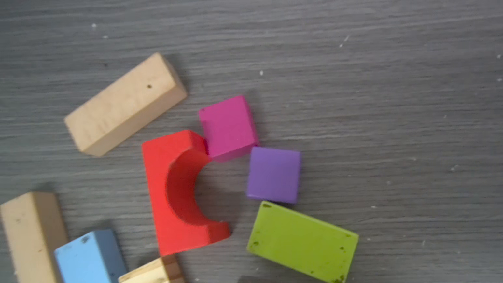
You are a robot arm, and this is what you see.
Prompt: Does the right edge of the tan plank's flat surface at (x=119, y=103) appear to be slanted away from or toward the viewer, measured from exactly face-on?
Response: Toward the viewer.

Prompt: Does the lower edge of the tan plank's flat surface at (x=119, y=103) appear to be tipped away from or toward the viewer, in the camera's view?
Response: Toward the viewer.

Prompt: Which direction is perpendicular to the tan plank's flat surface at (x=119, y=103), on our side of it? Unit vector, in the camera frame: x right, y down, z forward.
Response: x=-0.28, y=-0.26, z=-0.93

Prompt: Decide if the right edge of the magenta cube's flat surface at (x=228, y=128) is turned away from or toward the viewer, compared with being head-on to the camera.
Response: Toward the viewer.

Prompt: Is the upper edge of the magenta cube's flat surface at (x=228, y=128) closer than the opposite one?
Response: Nope.

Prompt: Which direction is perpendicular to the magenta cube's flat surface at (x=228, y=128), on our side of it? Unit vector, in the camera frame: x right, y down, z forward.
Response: x=-0.29, y=-0.27, z=-0.92

